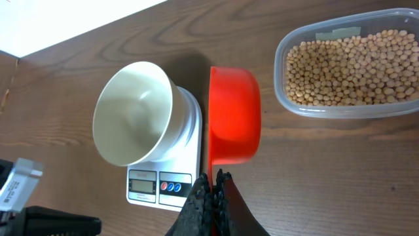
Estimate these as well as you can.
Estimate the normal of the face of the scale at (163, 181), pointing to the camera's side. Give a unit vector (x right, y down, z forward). x=-0.44, y=-0.13, z=-0.89
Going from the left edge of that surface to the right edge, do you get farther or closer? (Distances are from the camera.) Closer
